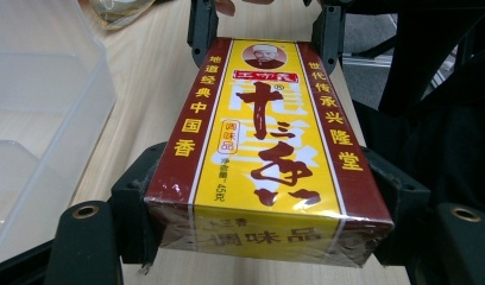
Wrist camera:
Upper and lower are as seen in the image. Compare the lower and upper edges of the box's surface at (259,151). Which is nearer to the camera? Lower
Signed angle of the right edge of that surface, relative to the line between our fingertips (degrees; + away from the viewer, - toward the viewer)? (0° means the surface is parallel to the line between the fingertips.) 1
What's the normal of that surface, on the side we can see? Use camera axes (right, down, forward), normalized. (0.03, -0.73, -0.68)
